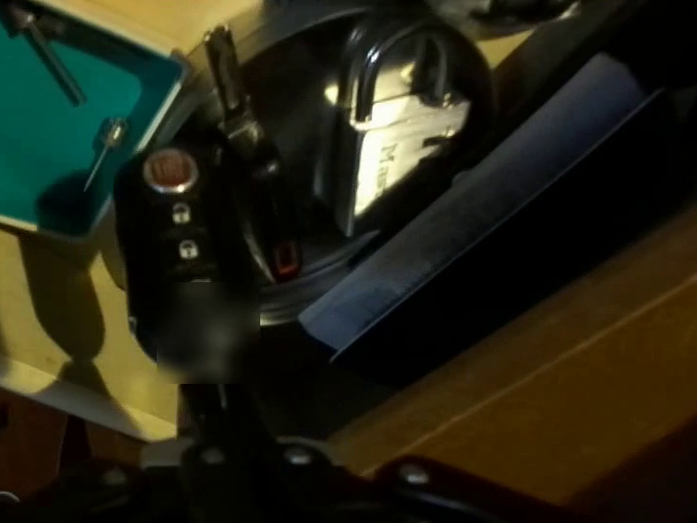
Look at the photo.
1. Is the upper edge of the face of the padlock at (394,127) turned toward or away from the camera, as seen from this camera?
toward
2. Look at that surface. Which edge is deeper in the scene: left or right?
the right edge
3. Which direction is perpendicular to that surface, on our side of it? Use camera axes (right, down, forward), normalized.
[0.31, 0.49, -0.81]
